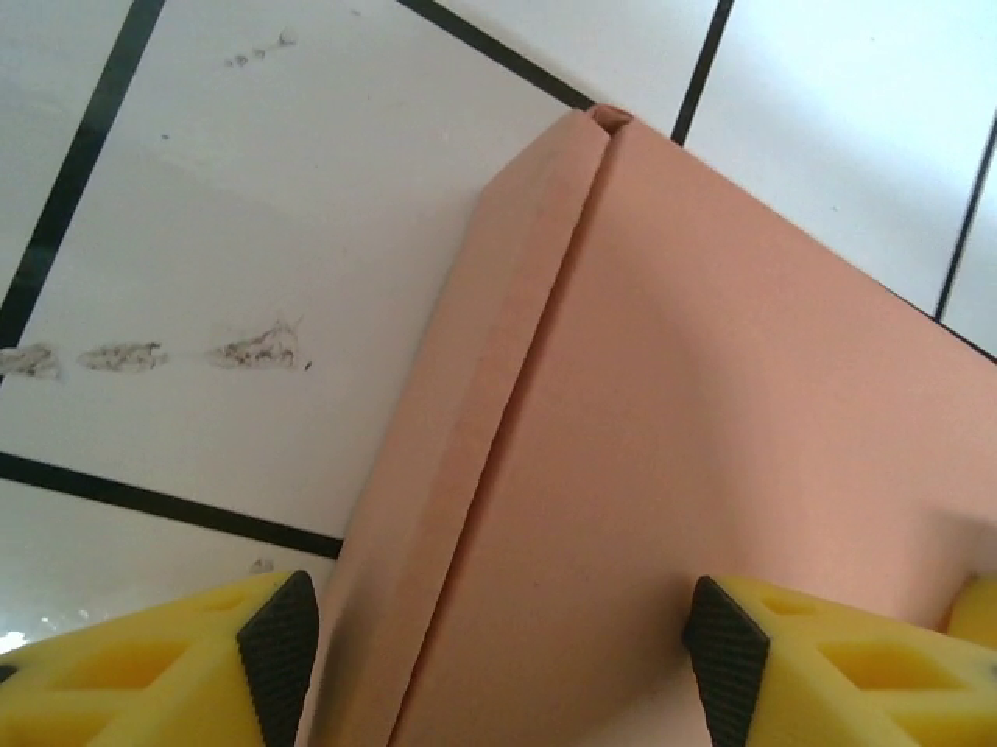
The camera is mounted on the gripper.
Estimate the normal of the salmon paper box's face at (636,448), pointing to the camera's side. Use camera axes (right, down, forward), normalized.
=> x=0.38, y=0.05, z=-0.92
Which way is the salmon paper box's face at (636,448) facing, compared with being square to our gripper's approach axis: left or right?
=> right
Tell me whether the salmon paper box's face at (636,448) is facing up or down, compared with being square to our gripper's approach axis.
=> up
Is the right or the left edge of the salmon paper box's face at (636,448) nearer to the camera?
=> the left edge
